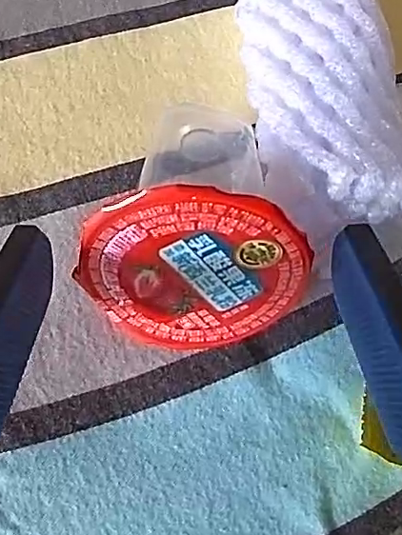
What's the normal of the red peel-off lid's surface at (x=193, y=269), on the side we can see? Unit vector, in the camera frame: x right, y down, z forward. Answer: x=0.04, y=0.70, z=-0.71
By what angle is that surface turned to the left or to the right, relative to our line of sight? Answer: 2° right
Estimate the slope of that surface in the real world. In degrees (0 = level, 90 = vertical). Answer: 64°
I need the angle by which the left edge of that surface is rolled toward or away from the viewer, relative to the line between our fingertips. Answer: 1° toward
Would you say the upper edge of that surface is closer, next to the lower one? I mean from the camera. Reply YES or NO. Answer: YES
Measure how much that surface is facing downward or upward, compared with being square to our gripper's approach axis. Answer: 11° down
